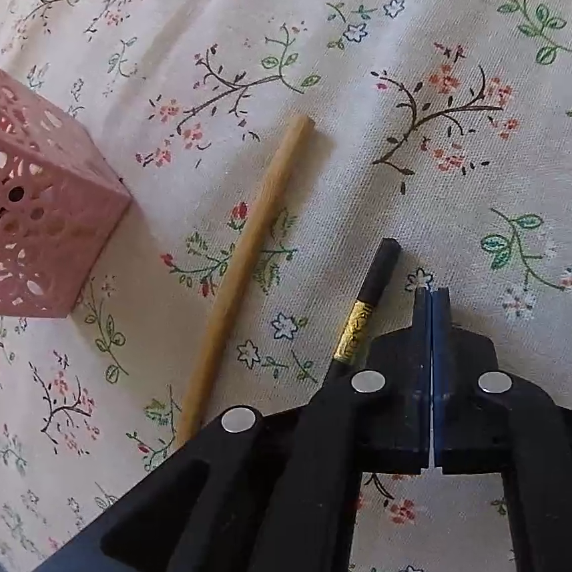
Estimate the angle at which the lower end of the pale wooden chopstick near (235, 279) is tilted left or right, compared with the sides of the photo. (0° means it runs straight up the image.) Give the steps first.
Ends: lower (186, 447); upper (306, 115)
Result: 20° left

